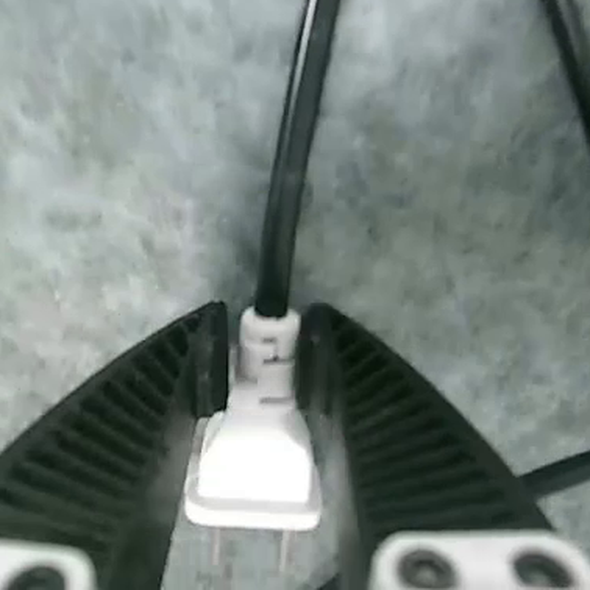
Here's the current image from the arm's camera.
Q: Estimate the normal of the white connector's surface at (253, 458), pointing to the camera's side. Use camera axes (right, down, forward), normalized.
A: [-0.02, 0.03, -1.00]
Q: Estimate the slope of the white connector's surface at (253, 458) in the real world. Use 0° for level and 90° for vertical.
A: 26 degrees
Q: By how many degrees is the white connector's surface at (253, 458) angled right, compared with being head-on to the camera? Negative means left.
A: -5
